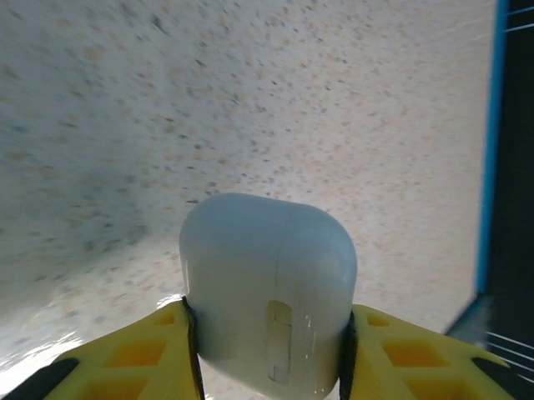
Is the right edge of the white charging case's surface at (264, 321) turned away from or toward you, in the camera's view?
toward

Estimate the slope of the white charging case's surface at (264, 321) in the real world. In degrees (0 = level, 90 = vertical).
59°

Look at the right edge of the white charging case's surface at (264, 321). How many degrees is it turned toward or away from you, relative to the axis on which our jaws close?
17° toward

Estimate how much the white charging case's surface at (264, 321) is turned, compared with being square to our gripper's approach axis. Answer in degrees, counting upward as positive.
6

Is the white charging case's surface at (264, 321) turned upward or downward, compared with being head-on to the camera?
down

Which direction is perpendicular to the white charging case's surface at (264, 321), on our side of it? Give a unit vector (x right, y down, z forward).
(-0.30, 0.33, -0.90)

